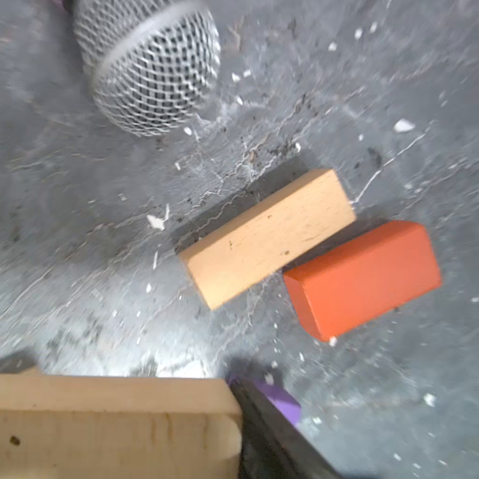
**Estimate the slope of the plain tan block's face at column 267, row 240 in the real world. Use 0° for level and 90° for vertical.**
1°

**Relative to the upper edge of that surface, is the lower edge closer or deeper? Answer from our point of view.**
Deeper

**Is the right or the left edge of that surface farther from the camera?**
The right edge

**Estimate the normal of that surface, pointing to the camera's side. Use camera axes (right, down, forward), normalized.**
(0.44, 0.13, -0.89)

